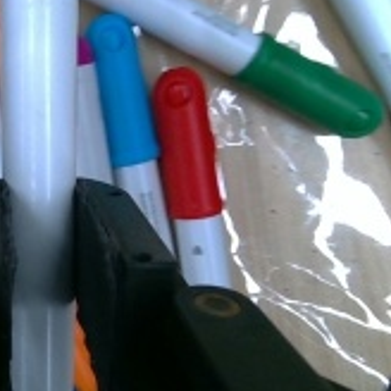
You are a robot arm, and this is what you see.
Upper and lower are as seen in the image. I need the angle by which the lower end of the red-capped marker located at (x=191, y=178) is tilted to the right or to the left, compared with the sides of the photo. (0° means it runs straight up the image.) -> 10° right
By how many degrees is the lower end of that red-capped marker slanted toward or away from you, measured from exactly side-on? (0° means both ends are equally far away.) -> 5° away
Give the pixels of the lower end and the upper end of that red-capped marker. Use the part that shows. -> (x=209, y=289) and (x=172, y=69)
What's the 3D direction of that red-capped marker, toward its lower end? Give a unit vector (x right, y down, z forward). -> [0.15, 0.98, 0.12]
